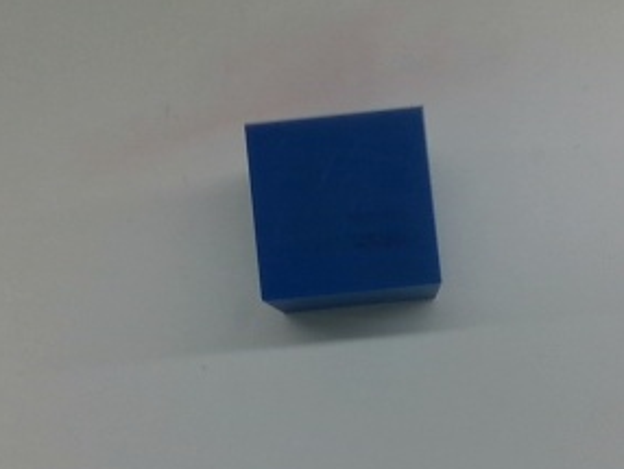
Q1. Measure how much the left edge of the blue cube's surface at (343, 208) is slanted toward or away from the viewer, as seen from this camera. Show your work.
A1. Normal (right, down, forward): [-0.06, -0.14, -0.99]
Result: away by 2 degrees

